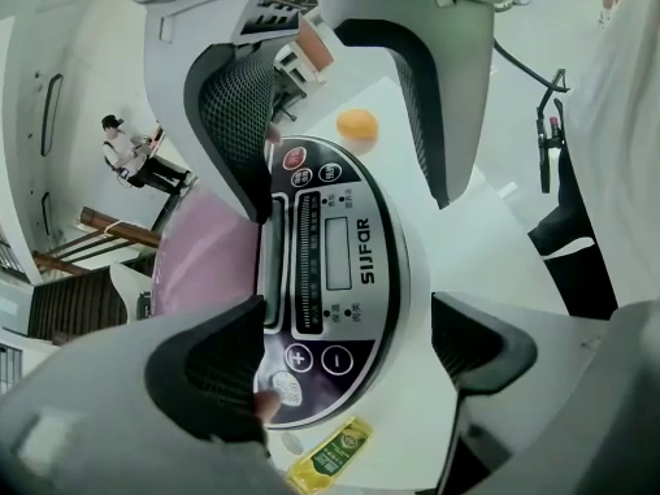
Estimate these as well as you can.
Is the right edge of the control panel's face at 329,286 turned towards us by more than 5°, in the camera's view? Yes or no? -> yes
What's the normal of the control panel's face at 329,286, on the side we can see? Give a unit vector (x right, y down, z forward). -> (-0.25, -0.19, -0.95)
